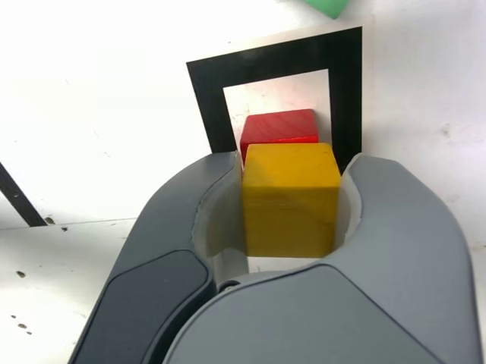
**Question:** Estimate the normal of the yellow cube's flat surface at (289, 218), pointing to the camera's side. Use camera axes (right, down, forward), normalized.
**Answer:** [-0.10, 0.46, -0.88]

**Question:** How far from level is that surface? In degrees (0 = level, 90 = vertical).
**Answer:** 6 deg

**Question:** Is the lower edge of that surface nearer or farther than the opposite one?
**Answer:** farther

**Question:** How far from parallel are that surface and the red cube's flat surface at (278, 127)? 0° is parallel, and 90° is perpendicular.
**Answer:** 83 deg

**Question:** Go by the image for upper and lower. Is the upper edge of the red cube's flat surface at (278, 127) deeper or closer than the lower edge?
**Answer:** deeper

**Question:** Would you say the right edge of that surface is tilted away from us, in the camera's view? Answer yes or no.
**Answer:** no

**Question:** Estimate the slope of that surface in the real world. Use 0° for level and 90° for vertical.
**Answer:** 89 deg

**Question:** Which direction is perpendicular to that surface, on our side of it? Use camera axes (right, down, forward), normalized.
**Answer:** [-0.13, -0.83, -0.55]

